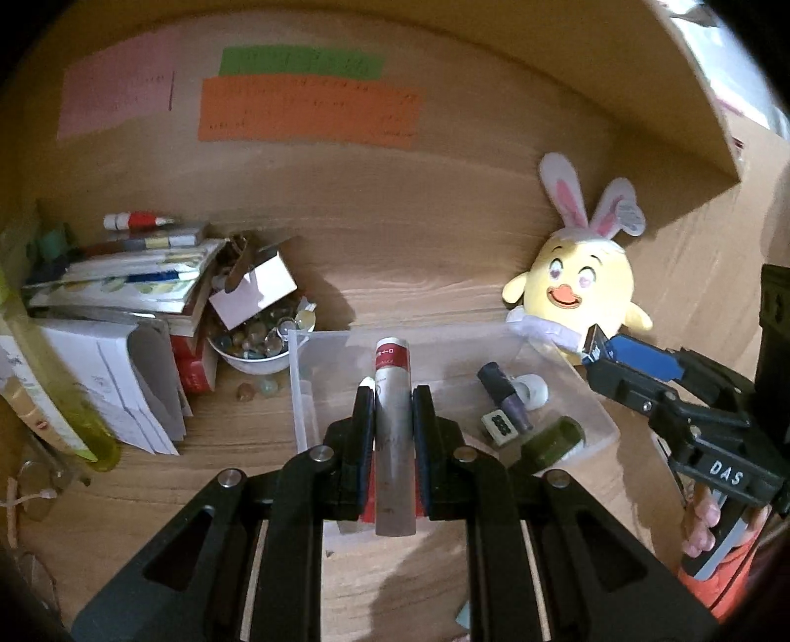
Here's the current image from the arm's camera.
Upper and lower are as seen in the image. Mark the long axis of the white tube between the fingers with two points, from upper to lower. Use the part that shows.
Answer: <391, 337> and <397, 536>
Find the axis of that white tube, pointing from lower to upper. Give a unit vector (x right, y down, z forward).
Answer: [-0.03, -0.82, 0.57]
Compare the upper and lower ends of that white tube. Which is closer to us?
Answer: the lower end
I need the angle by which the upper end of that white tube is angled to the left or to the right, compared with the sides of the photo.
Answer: to the left by 2 degrees
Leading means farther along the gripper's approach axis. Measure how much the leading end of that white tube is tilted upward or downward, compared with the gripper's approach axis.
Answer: upward by 40 degrees
